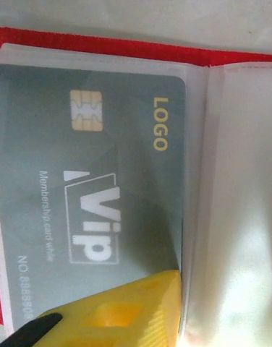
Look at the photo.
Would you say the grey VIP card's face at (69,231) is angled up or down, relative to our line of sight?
down

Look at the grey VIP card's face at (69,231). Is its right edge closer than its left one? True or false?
true

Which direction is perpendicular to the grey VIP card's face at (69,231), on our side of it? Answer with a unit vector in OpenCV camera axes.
x=-0.39, y=0.15, z=-0.91

